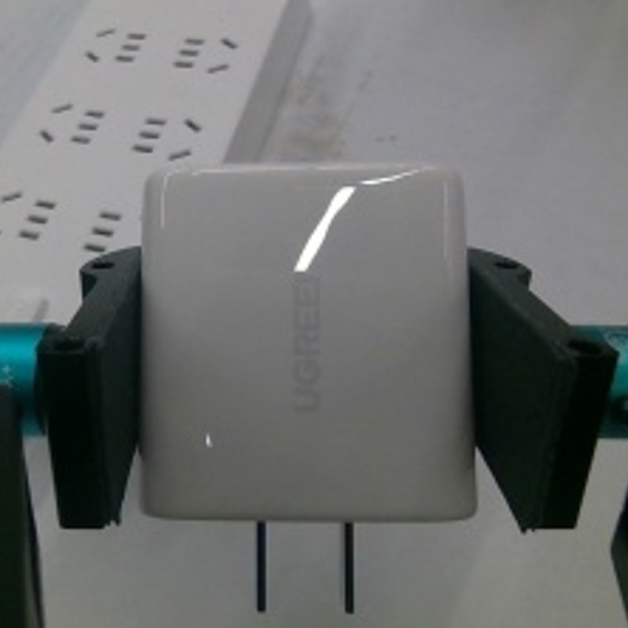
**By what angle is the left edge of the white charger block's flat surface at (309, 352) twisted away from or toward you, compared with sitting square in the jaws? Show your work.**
Normal (right, down, forward): [0.00, -0.07, -1.00]
Line between the fingertips: [0.99, 0.00, 0.11]
Result: 7° away from me

